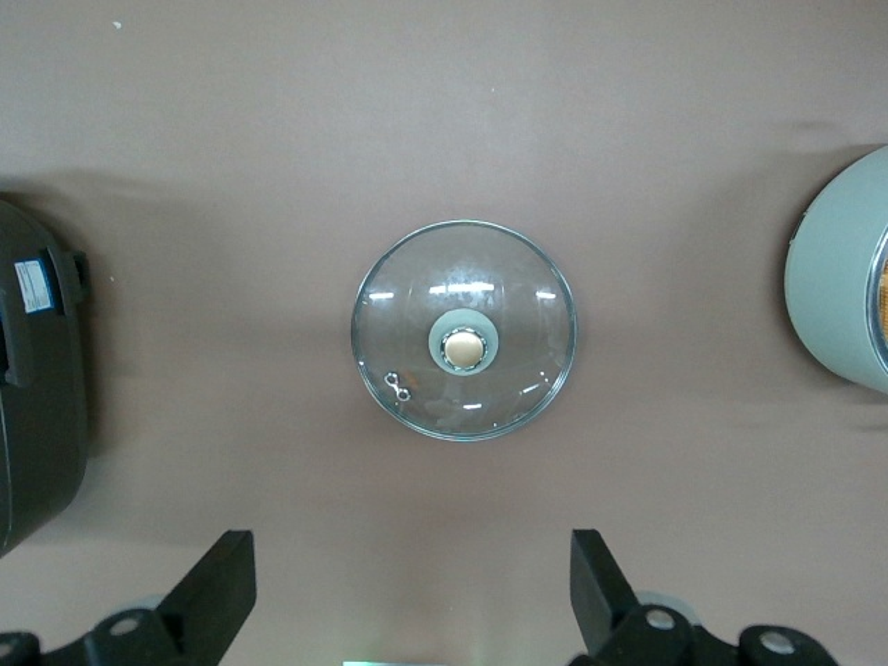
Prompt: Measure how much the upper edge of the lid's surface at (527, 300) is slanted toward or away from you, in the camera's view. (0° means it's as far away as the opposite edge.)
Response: Toward by 8 degrees.

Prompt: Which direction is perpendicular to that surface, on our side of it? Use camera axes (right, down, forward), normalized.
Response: (-0.01, 0.20, -0.98)

